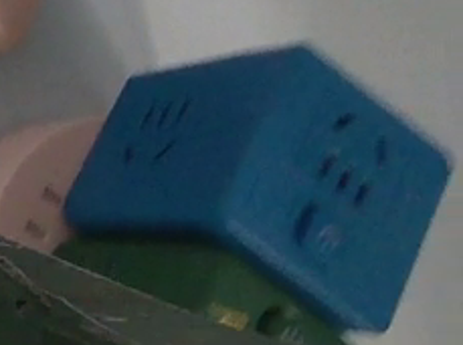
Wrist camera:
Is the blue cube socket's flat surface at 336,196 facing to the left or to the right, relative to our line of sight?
right
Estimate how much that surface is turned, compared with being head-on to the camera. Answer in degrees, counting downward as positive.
-6
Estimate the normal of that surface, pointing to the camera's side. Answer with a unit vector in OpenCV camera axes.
(0.73, -0.09, -0.68)
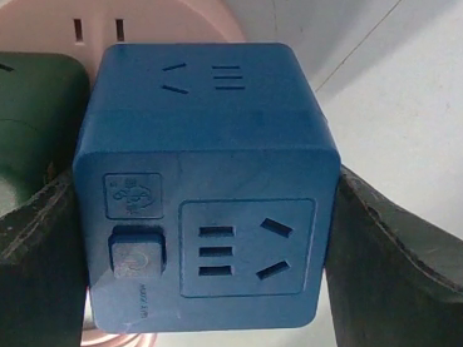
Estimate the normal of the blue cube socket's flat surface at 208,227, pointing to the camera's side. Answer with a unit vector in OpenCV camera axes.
(0.09, 0.58, -0.81)
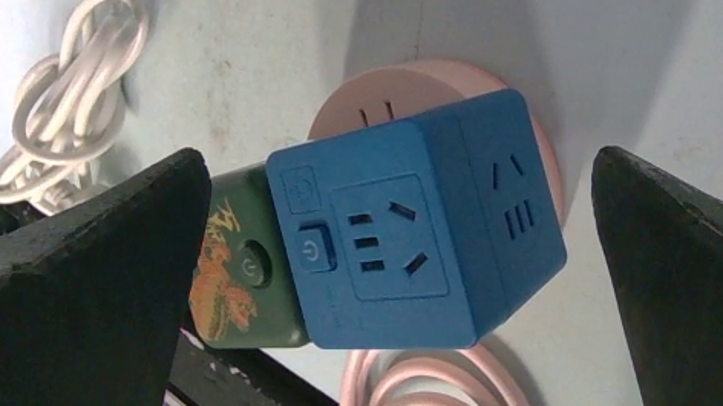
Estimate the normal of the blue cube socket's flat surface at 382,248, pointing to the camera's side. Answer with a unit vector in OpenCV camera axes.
(-0.61, 0.25, -0.75)
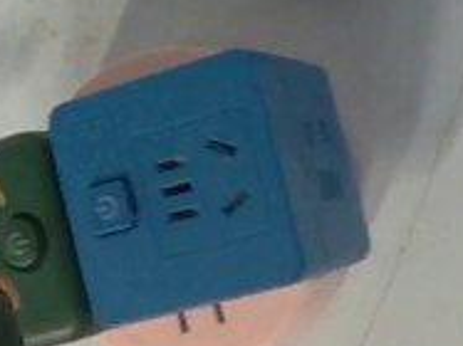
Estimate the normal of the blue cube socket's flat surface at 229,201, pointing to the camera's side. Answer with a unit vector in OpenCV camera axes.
(-0.39, 0.01, -0.92)
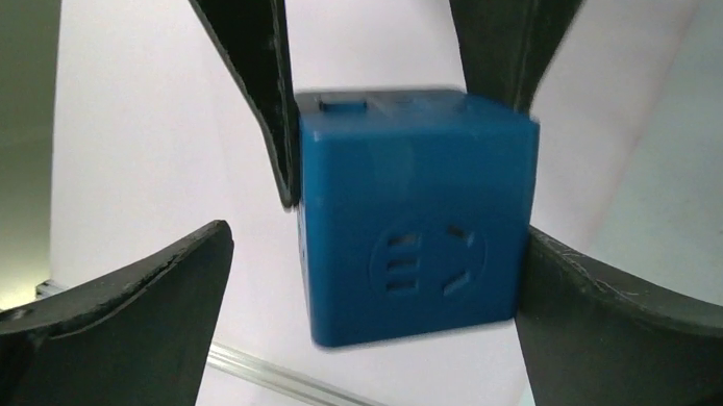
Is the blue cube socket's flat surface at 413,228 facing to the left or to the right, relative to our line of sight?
right
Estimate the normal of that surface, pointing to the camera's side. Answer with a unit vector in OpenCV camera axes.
(0.14, 0.39, -0.91)
